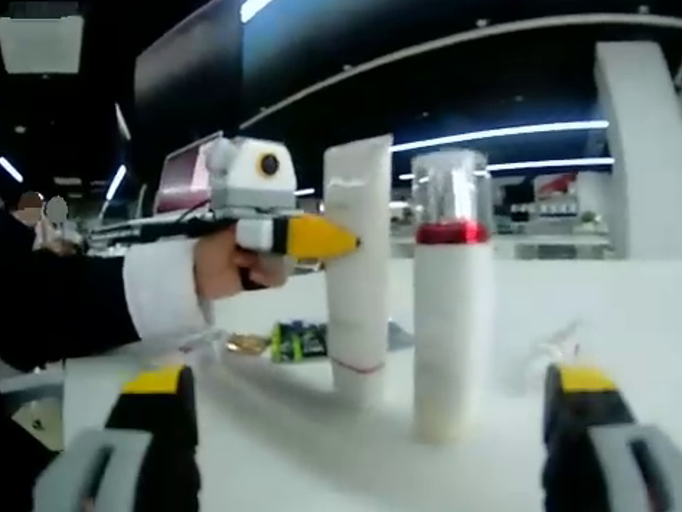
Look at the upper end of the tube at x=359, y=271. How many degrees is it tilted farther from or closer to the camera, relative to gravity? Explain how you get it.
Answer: Ends: upper x=363, y=135; lower x=356, y=406
Axis, lower to upper (right, down, forward): x=0.02, y=-0.99, z=-0.12
Up: x=-0.04, y=-1.00, z=-0.09
Result: closer by 2°
